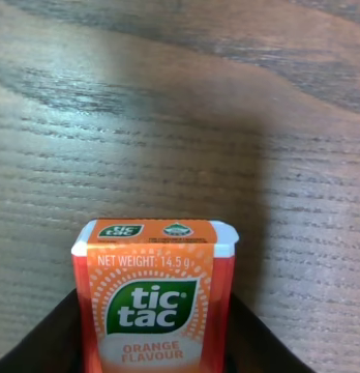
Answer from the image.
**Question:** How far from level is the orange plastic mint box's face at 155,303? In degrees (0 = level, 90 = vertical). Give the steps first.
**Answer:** Normal (right, down, forward): x=0.10, y=0.26, z=-0.96
Up: x=0.06, y=0.26, z=-0.96
Result: 2 deg

